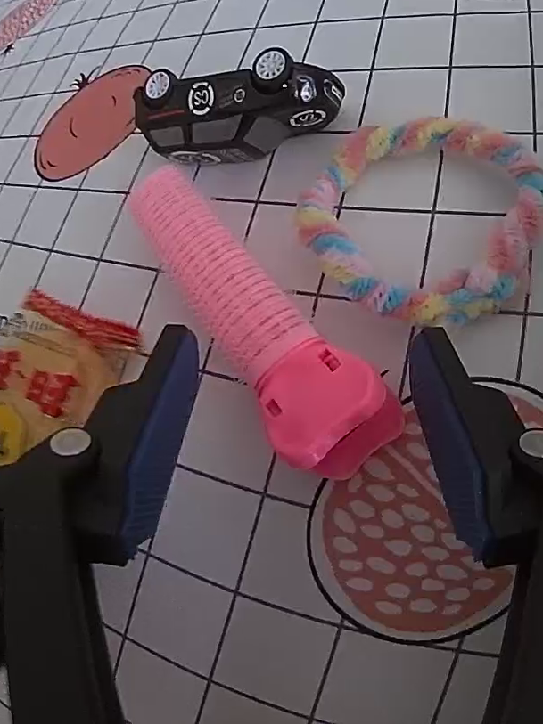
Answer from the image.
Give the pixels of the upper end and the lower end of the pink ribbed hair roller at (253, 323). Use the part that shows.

(148, 176) and (364, 465)

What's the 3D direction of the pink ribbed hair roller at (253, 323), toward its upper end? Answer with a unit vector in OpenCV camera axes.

(-0.51, -0.69, 0.51)

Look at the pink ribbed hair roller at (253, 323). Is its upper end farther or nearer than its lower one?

Farther

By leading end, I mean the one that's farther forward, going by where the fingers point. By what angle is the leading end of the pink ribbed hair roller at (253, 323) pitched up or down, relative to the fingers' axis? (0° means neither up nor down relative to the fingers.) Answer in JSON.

{"direction": "up", "degrees": 23}

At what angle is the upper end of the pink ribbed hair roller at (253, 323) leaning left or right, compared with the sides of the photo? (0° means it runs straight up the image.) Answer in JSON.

{"direction": "left", "degrees": 37}

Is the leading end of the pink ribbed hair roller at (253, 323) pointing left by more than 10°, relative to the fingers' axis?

Yes

